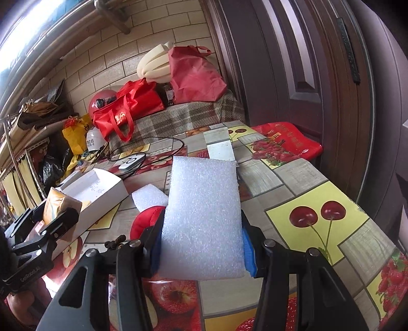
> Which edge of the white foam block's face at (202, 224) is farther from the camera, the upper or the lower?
the upper edge
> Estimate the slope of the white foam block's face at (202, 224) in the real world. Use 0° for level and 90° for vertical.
29 degrees
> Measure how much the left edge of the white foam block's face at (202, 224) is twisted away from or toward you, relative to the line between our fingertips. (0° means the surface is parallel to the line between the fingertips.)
3 degrees toward me
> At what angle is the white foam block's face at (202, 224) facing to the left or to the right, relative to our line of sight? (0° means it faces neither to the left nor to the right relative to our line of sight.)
4 degrees to the right
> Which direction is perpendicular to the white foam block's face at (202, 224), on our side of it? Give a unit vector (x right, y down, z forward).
(0.07, -0.63, -0.77)
